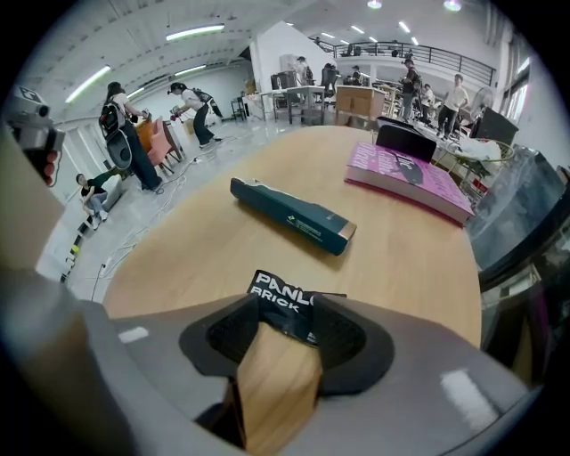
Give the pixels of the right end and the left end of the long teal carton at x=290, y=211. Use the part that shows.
x=350, y=240 and x=228, y=184

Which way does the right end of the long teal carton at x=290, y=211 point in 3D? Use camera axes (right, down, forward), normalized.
[0.80, 0.43, -0.42]

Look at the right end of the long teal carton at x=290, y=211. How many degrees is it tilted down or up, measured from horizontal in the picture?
25 degrees down

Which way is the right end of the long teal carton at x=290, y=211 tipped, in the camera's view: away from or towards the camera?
Towards

